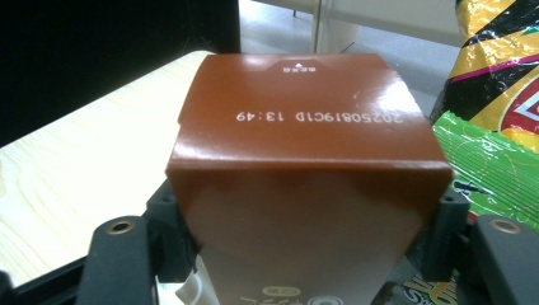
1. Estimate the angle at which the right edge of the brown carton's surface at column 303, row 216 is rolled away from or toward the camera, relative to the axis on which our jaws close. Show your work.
Normal (right, down, forward): [-0.01, 0.67, -0.74]
Line between the fingertips: [1.00, 0.01, 0.01]
Result: toward the camera by 1°
